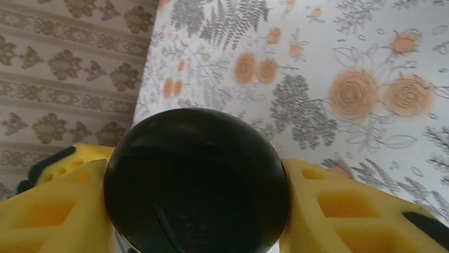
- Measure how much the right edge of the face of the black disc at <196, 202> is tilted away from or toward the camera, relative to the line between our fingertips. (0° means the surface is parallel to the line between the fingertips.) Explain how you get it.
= Normal (right, down, forward): x=-0.02, y=0.38, z=-0.93
Line between the fingertips: x=0.99, y=-0.03, z=0.10
Result: 7 degrees toward
